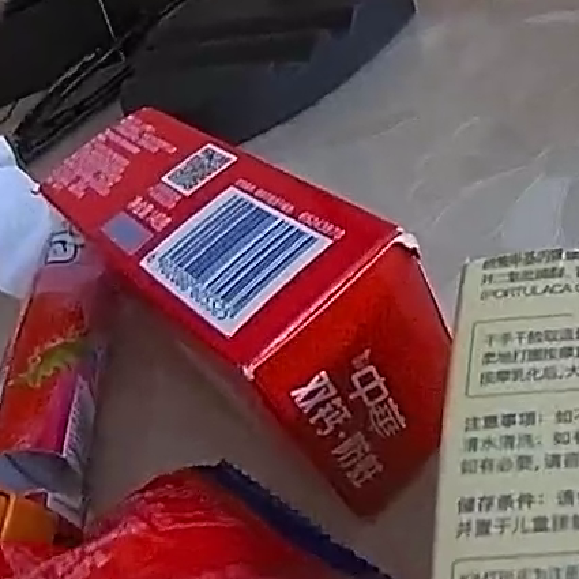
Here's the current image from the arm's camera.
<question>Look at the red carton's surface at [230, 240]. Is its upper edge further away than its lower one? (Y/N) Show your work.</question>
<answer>Normal (right, down, forward): (-0.38, -0.70, -0.61)
Result: Y</answer>
